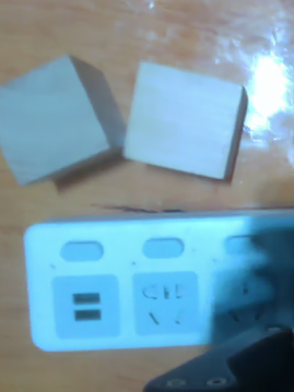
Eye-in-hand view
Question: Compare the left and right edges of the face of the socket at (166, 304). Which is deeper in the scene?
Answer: The left edge.

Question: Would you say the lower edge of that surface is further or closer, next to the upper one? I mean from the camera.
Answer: Further.

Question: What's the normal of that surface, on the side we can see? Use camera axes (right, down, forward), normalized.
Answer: x=-0.25, y=0.08, z=-0.97

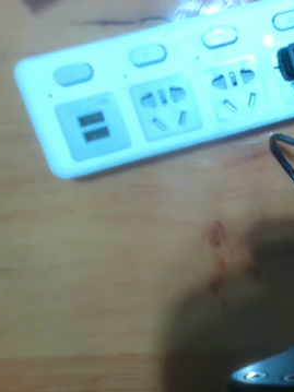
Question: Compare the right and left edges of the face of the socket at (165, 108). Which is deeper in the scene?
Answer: The left edge.

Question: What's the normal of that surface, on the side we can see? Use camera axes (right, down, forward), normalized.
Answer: x=-0.20, y=0.14, z=-0.97

